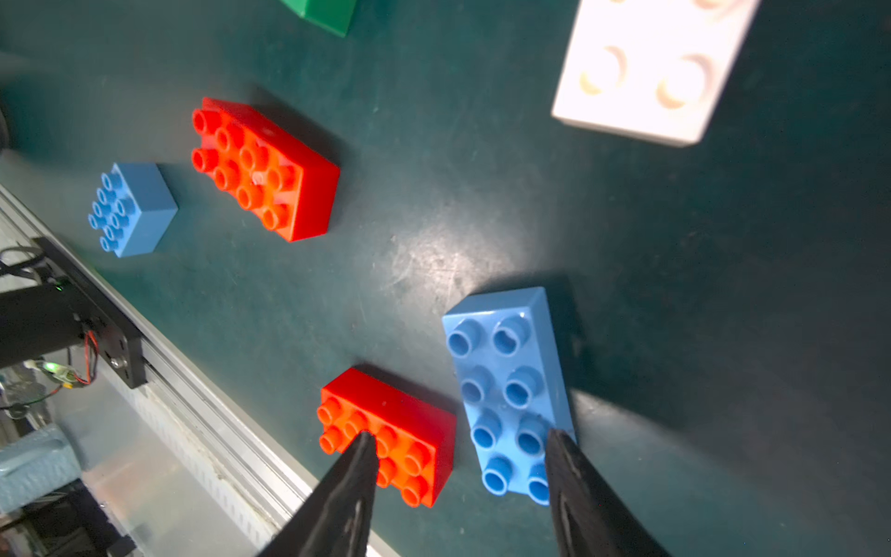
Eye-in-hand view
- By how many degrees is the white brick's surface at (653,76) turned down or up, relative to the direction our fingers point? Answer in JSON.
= {"direction": "up", "degrees": 23}
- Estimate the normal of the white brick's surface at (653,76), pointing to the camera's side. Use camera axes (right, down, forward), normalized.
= [-0.42, 0.06, -0.90]
